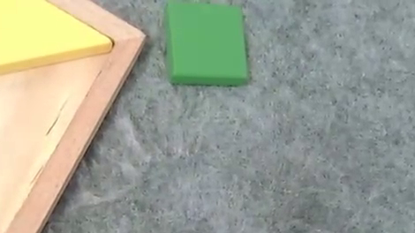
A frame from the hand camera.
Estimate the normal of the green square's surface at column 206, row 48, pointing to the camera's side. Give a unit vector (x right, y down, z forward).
x=0.29, y=-0.32, z=-0.90
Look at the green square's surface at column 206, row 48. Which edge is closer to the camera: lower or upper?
the lower edge
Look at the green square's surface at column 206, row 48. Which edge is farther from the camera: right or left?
the right edge
